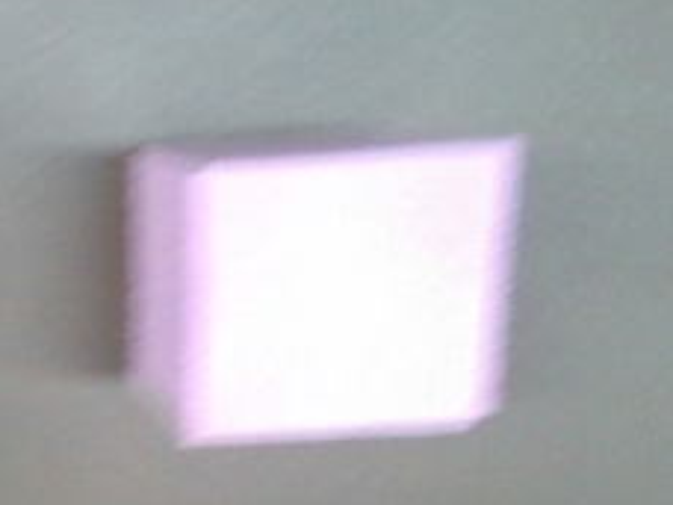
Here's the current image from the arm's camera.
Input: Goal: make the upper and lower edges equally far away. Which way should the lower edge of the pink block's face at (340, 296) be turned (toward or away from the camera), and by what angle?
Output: turn it 12 degrees toward the camera
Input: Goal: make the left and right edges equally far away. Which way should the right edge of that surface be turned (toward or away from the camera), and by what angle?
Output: turn it 19 degrees toward the camera
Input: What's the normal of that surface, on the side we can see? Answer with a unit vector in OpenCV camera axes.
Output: [0.32, 0.16, -0.93]
